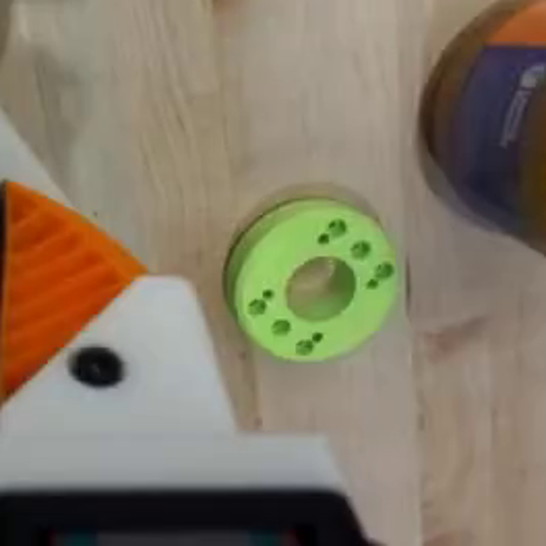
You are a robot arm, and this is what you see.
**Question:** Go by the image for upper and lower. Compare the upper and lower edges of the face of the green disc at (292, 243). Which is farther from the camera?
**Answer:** the lower edge

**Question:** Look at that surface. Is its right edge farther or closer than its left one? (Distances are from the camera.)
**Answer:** farther

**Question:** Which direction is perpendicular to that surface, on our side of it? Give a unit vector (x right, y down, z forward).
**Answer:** [0.40, 0.40, -0.82]

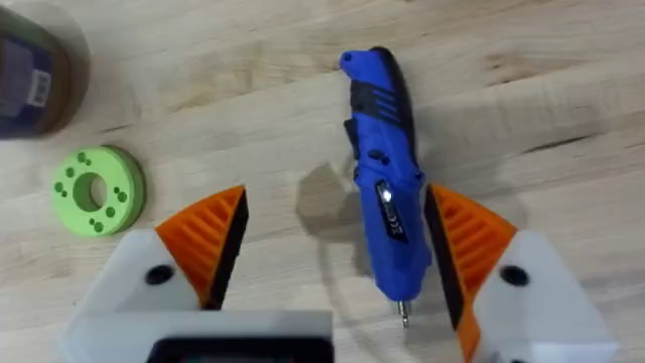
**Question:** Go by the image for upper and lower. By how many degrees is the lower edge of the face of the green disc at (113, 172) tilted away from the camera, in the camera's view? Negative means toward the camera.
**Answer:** 0

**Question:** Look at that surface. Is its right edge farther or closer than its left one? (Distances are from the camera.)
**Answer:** closer

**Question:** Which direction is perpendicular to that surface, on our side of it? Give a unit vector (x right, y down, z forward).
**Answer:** [-0.17, 0.02, -0.98]

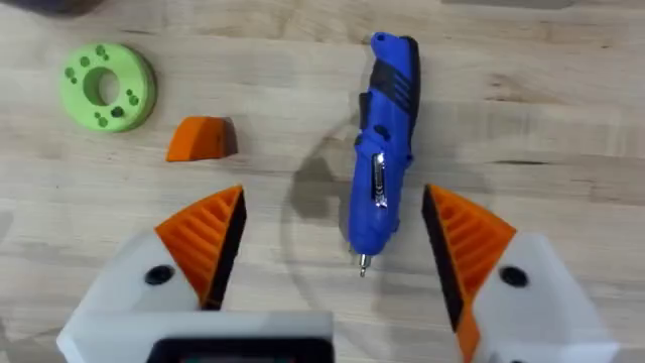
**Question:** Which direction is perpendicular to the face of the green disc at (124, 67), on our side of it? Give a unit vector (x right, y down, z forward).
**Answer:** [-0.07, 0.10, -0.99]

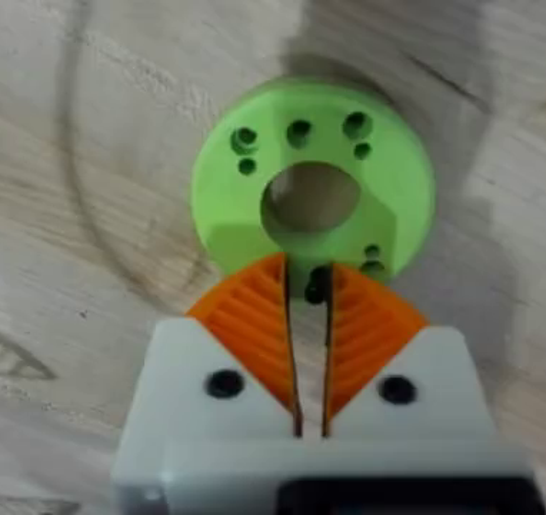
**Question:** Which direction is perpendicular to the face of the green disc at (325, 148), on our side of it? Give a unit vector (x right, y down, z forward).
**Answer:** [-0.06, 0.50, -0.87]

